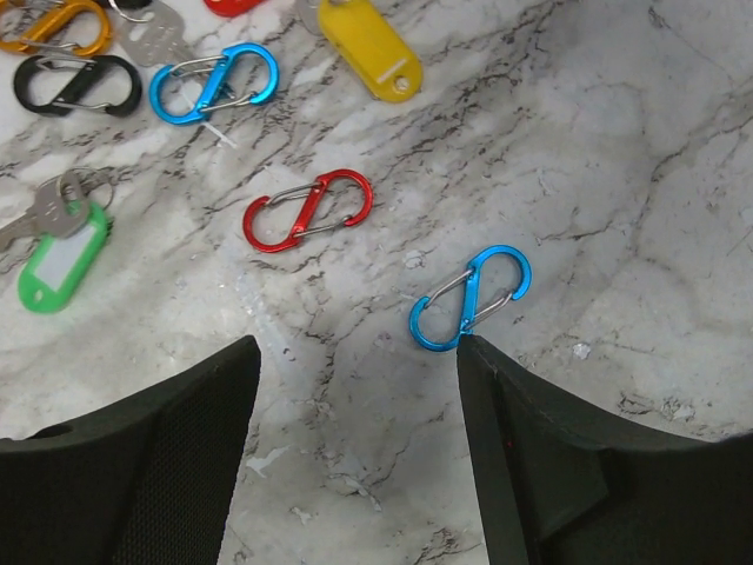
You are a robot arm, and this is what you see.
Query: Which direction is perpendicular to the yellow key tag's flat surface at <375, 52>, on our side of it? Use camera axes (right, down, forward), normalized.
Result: x=0.10, y=0.03, z=-0.99
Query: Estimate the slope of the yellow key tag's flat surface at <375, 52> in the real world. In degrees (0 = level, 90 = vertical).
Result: 8°.
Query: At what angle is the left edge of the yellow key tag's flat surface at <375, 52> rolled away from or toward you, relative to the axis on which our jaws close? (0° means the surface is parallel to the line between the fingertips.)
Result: Toward by 6°.
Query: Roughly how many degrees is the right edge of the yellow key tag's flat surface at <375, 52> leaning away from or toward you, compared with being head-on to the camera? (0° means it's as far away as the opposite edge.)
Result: Away by 6°.
